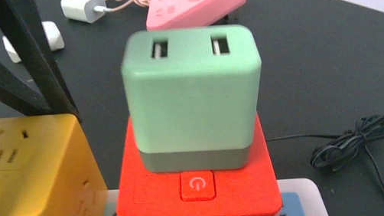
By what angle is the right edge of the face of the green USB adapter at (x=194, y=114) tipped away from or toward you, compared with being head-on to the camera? away from me by 4 degrees
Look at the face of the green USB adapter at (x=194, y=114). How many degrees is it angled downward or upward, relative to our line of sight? downward by 38 degrees
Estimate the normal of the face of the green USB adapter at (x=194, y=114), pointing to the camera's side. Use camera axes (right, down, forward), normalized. [0.05, 0.59, -0.80]
